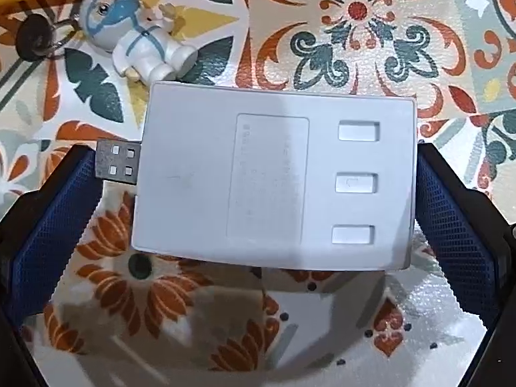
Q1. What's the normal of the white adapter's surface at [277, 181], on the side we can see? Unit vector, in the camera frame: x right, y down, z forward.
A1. x=-0.03, y=0.04, z=-1.00

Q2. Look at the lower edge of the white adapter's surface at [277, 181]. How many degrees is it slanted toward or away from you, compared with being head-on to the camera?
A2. 0 degrees

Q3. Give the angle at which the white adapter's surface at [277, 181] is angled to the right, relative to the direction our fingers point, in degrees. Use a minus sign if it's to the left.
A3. -3

